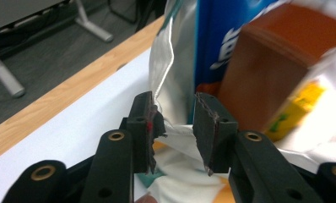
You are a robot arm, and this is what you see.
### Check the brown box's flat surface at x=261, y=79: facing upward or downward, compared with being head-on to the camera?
down

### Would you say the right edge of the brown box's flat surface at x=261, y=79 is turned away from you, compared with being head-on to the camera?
no

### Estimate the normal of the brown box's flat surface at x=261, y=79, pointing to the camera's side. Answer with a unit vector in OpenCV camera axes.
x=-0.76, y=0.45, z=-0.47

